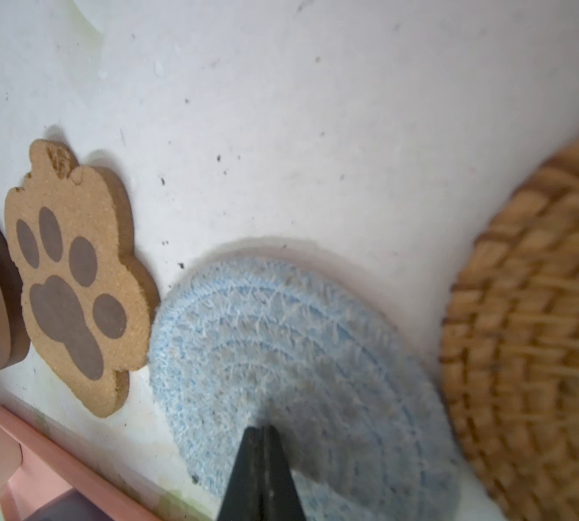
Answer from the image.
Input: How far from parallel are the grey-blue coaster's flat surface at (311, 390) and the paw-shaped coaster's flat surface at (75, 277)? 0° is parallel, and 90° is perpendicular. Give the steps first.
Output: Normal (right, down, forward): [-0.39, 0.19, -0.90]
Other normal: [-0.43, 0.19, -0.88]
Result: 2 degrees
